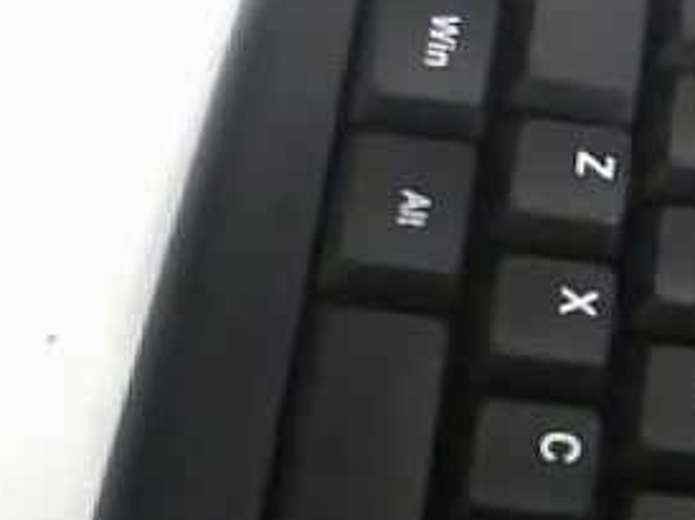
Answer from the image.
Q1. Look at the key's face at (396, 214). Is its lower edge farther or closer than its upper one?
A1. closer

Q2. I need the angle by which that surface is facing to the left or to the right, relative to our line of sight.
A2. 10° to the left

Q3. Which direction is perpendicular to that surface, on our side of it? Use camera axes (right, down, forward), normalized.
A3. x=-0.18, y=-0.47, z=-0.86

